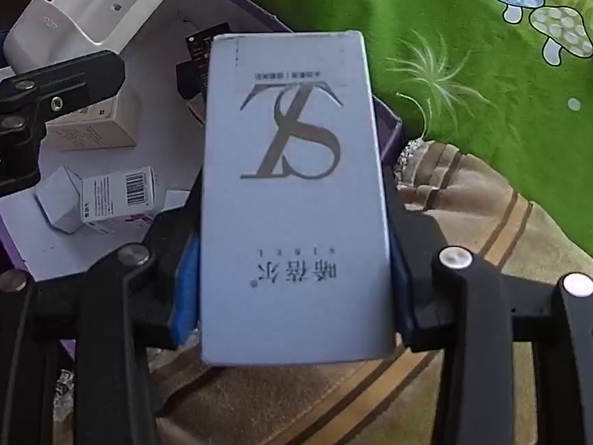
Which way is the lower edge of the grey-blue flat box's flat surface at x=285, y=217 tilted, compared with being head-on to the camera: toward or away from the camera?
toward the camera

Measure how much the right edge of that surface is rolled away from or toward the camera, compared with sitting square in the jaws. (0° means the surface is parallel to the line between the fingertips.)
toward the camera by 1°

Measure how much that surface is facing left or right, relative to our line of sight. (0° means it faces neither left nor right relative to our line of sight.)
left by 2°

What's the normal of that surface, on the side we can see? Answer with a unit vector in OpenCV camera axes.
[-0.01, -0.17, -0.99]

